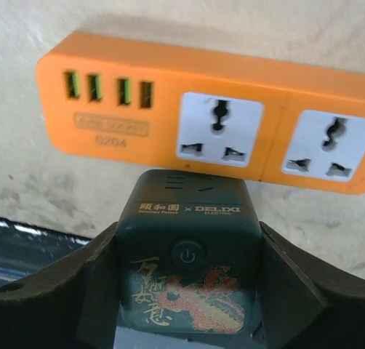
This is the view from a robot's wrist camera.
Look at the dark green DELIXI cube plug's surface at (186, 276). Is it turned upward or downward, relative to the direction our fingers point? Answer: Upward
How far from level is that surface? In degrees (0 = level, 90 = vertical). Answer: 22°
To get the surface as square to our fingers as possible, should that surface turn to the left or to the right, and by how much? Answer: Turn it 1° to the left
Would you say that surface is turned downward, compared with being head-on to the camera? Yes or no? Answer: Yes
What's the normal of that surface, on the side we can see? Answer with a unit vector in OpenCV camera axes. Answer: (-0.02, 0.27, -0.96)
